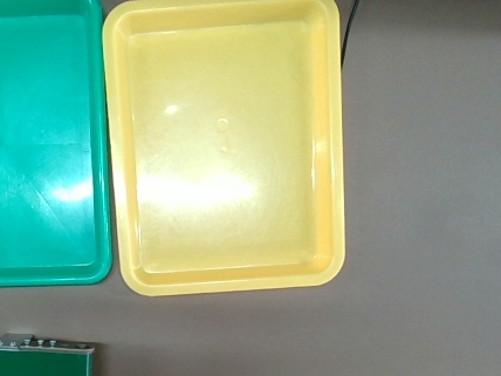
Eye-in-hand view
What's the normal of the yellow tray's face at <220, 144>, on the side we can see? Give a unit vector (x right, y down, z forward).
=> (0.19, -0.10, -0.98)
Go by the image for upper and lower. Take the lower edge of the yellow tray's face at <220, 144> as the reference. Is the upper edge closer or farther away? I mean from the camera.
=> Farther away
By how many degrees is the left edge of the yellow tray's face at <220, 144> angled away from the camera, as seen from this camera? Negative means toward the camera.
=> -7
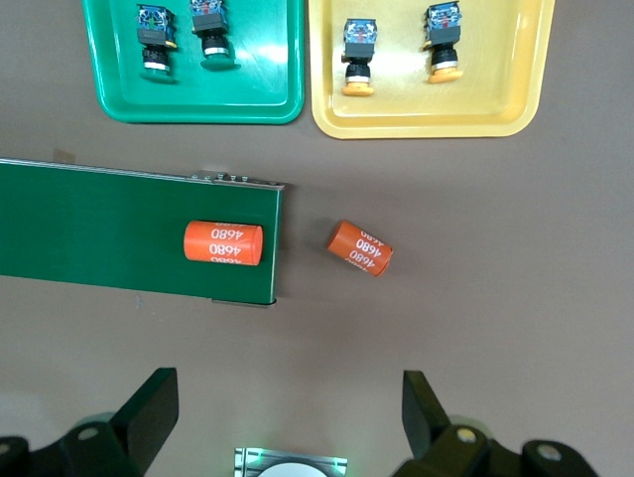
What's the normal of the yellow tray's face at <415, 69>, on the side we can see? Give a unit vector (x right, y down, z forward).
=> (-0.05, 0.31, -0.95)
